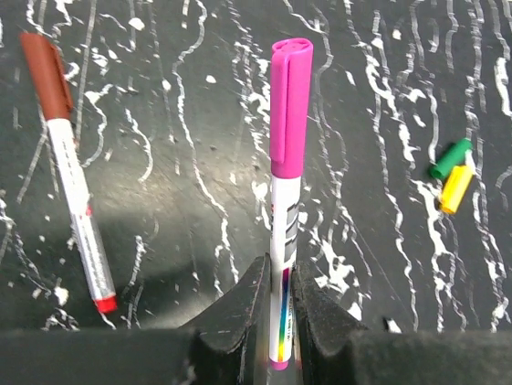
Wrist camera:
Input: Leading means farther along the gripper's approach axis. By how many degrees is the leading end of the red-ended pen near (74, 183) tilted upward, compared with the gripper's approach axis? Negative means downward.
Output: 46
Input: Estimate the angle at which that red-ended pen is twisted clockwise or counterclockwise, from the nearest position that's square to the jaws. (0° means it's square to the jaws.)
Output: 16 degrees counterclockwise
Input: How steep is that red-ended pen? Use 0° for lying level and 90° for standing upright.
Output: 1 degree
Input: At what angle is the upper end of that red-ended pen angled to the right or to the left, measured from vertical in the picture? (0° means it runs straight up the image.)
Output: 14 degrees to the left
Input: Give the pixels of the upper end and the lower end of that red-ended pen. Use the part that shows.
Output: (36, 33) and (106, 312)
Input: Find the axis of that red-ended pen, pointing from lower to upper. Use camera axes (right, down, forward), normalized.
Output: (-0.20, -0.98, 0.00)
